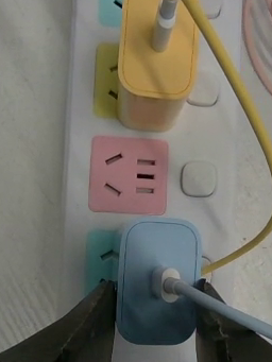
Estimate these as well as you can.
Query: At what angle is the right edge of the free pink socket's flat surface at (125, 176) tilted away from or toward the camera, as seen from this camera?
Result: 3 deg away.
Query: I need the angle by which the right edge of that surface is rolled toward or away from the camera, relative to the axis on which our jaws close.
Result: 9 deg away.
